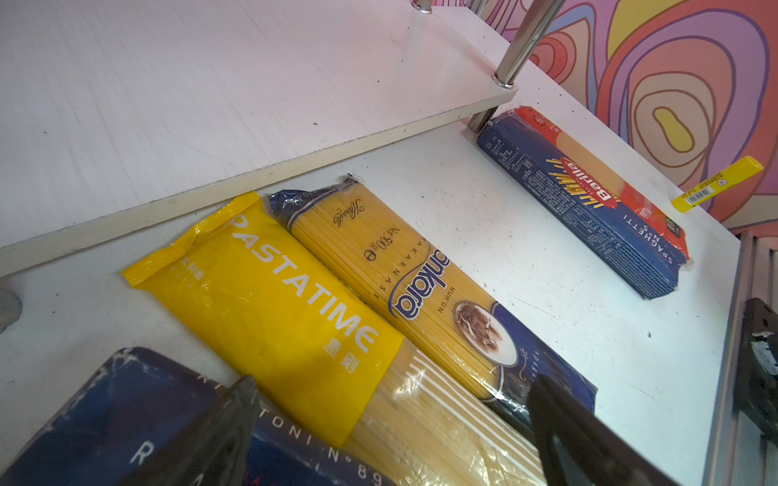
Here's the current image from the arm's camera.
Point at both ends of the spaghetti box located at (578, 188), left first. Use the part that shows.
(493, 116) and (687, 281)
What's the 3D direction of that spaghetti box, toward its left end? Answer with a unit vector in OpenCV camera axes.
x=-0.70, y=-0.69, z=0.19
